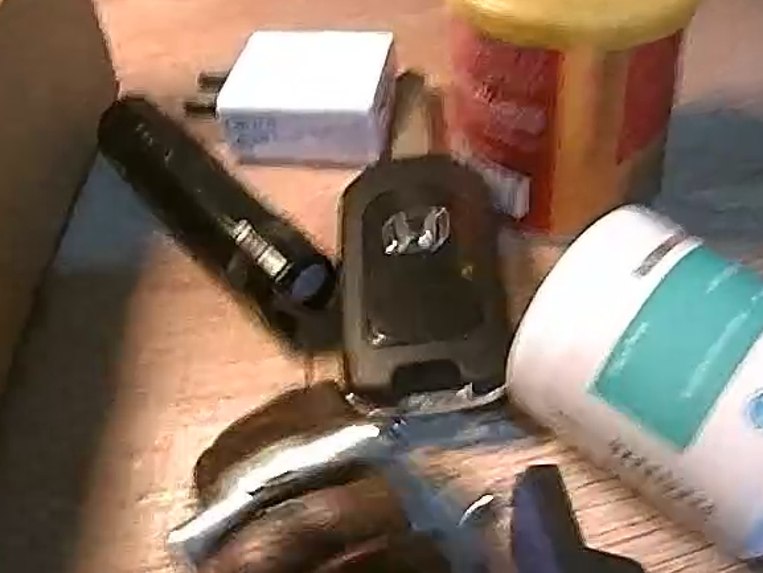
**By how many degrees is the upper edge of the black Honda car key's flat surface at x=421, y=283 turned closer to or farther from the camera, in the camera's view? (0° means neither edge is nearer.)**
farther by 39°

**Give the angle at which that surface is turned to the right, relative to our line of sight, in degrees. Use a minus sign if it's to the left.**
-7

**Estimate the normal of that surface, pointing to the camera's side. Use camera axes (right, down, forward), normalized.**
[-0.13, -0.62, -0.77]

